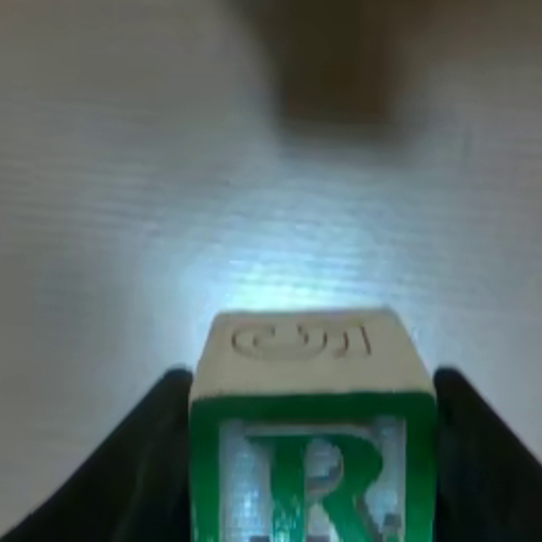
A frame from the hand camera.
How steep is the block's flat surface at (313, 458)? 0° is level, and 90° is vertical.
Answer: 15 degrees.
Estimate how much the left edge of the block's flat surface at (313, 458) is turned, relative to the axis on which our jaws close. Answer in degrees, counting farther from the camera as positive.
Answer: -1
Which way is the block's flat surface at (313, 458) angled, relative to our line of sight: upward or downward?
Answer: Downward.
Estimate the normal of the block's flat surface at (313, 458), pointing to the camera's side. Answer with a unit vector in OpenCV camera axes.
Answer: x=-0.03, y=0.21, z=-0.98
